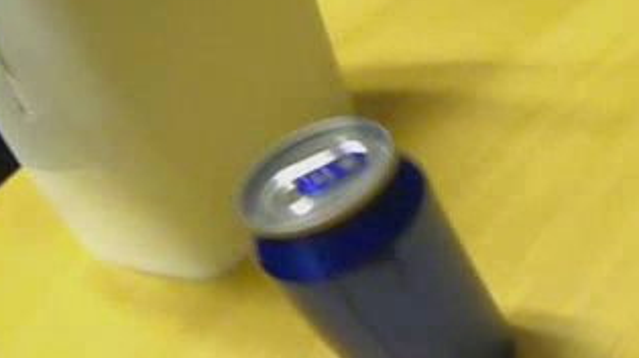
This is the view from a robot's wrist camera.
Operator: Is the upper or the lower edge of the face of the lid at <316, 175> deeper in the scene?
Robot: The upper edge.
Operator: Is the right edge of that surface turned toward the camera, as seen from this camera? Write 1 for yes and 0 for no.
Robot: 1
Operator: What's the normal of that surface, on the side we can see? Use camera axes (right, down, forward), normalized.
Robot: [-0.43, -0.69, -0.58]
